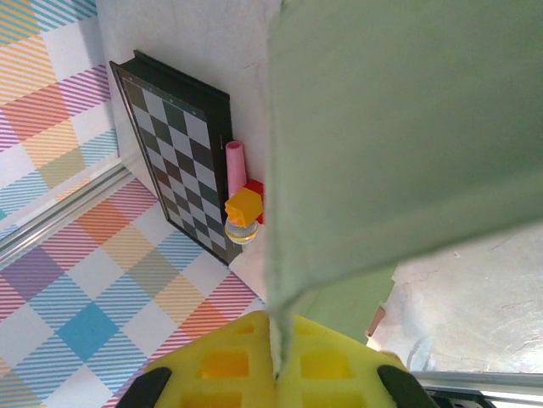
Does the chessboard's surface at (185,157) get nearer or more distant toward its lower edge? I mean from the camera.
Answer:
More distant.
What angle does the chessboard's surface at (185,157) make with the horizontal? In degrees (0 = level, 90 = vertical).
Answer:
0 degrees.
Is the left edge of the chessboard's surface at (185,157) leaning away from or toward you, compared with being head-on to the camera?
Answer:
Away.
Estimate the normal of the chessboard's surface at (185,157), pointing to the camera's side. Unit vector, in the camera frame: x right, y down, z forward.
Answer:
(-0.61, 0.60, -0.52)
